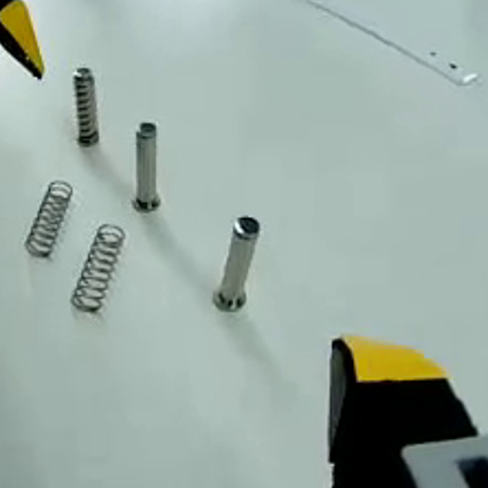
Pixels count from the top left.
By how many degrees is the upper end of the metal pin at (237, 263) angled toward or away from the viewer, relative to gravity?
0°.
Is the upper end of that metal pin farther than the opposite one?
No.
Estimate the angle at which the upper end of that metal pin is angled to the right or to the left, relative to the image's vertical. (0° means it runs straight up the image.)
14° to the right.
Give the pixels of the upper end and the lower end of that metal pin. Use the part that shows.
(248, 216) and (226, 310)
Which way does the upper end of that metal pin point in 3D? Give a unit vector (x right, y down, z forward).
(0.14, -0.64, -0.75)
